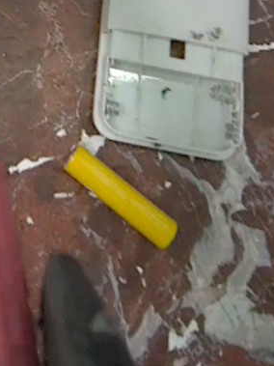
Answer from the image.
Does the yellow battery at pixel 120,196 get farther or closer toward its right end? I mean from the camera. farther
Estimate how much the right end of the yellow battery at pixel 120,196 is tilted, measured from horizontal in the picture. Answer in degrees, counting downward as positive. 39
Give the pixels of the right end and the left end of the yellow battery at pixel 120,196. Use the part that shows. 173,239 and 71,155
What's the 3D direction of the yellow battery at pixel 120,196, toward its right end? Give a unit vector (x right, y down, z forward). x=0.79, y=0.56, z=0.23
